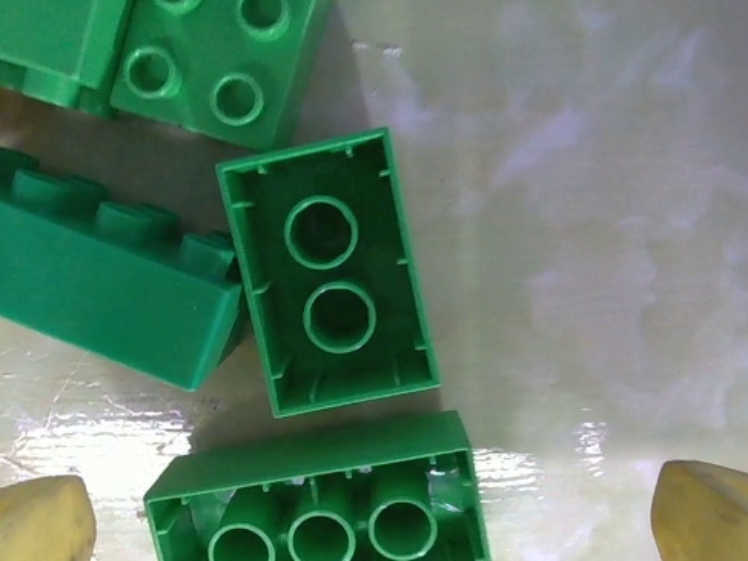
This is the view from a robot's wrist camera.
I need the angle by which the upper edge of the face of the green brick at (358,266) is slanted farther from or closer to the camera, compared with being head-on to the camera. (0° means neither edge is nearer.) closer by 8 deg
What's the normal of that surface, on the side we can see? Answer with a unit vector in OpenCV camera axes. x=-0.03, y=0.16, z=-0.99
